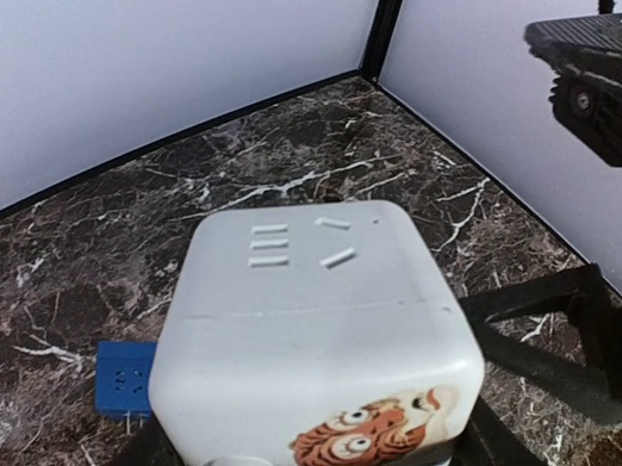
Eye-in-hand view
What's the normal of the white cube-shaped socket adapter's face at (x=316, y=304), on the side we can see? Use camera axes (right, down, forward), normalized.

x=-0.05, y=-0.83, z=-0.55

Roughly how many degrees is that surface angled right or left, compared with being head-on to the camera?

3° left

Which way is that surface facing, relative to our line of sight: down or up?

up

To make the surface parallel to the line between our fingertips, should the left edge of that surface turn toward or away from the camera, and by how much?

turn it 1° toward the camera

